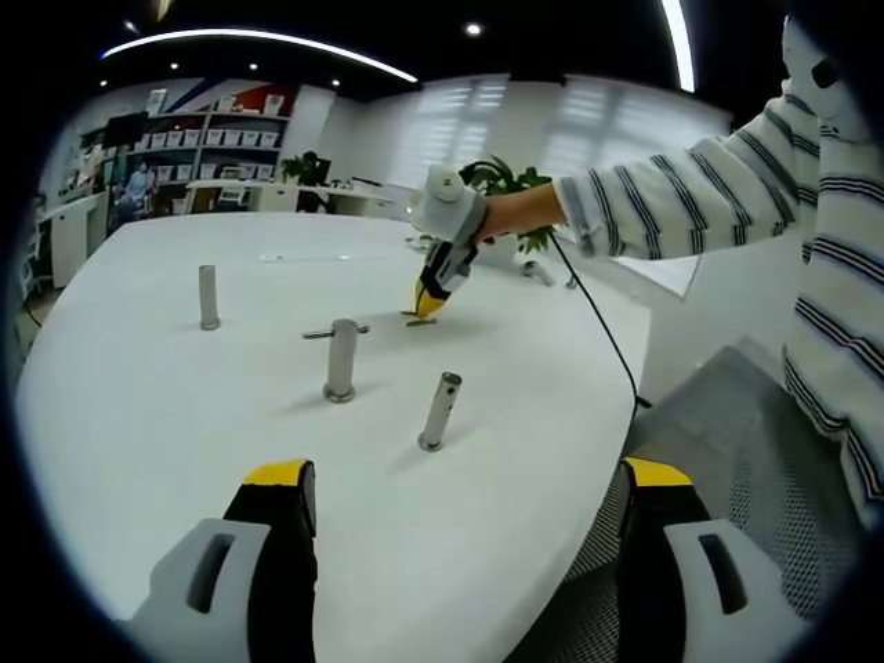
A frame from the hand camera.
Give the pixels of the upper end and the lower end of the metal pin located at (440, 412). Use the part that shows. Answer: (453, 373) and (427, 450)
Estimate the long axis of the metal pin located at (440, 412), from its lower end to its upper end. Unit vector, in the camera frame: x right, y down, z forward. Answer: x=0.25, y=-0.86, z=-0.44
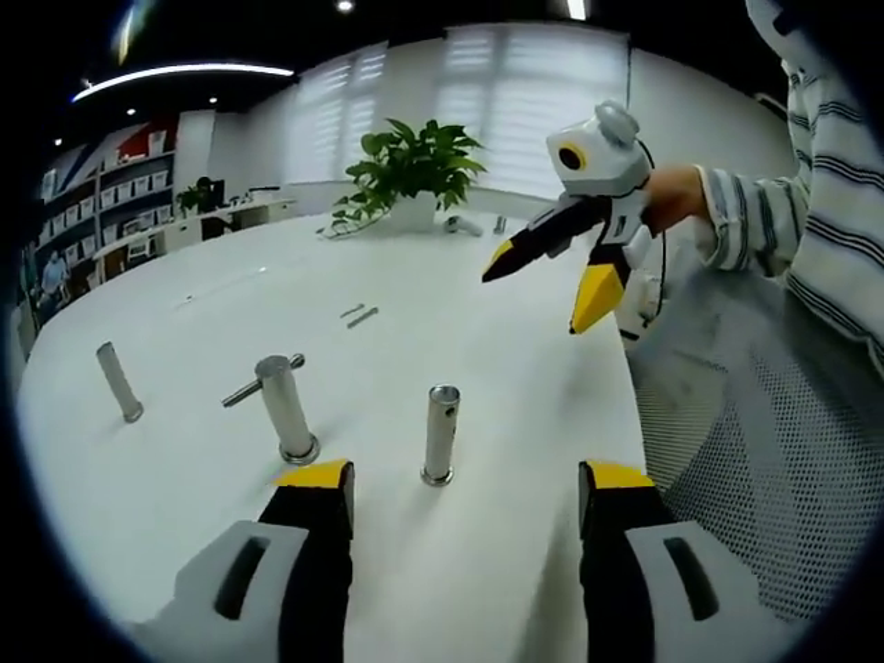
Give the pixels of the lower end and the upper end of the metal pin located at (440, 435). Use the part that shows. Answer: (435, 486) and (445, 385)
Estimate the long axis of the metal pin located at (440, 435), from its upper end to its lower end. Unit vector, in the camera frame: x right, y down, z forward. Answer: x=-0.08, y=0.87, z=0.49
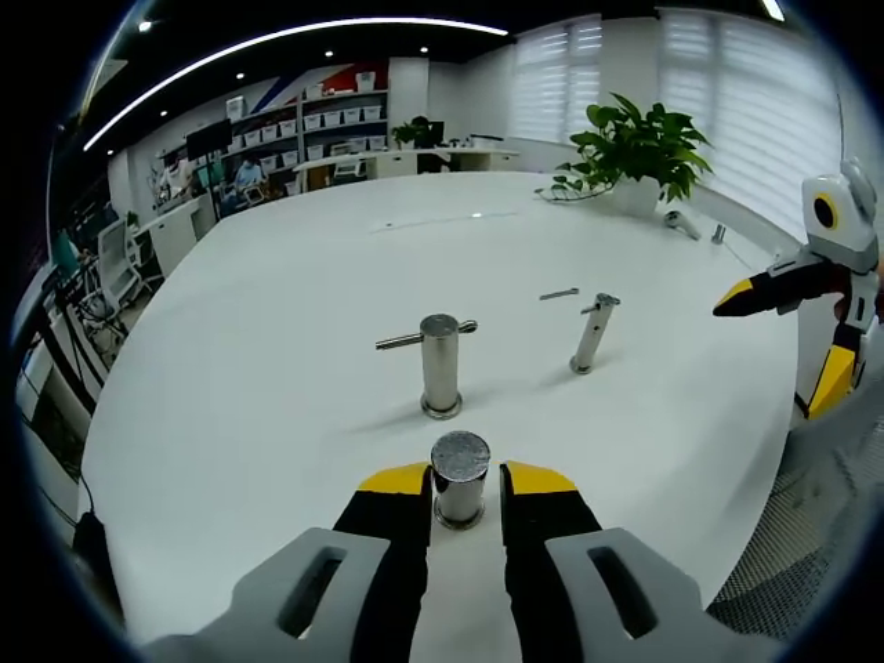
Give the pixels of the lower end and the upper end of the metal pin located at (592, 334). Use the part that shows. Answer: (576, 373) and (607, 294)
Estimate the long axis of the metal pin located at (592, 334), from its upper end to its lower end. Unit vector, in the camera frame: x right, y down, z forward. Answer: x=0.02, y=0.77, z=0.64
